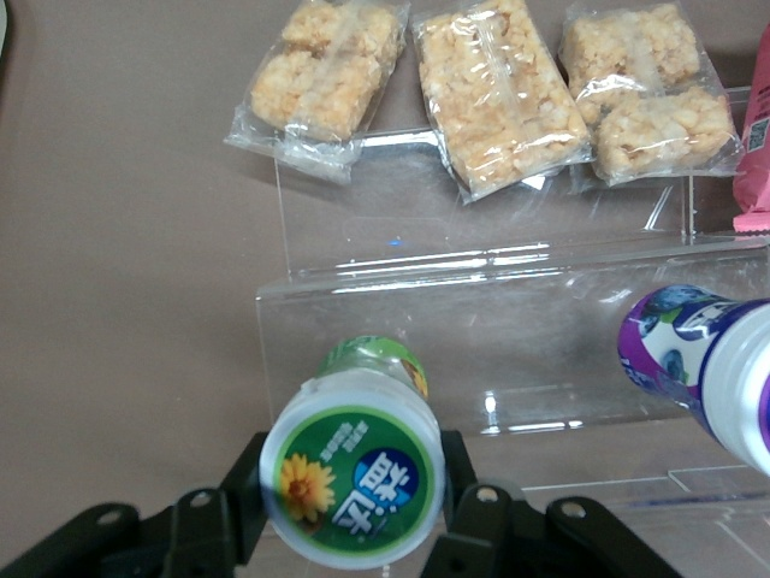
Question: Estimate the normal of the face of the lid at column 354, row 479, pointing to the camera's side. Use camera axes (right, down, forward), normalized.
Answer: x=-0.03, y=0.05, z=-1.00

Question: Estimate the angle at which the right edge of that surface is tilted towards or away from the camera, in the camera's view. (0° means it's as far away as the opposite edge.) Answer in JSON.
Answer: {"direction": "towards", "degrees": 6}

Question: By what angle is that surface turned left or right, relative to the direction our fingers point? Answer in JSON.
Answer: {"direction": "left", "degrees": 1}

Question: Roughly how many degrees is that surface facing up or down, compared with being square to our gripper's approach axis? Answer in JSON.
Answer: {"direction": "up", "degrees": 4}

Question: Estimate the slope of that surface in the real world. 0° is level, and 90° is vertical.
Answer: 2 deg

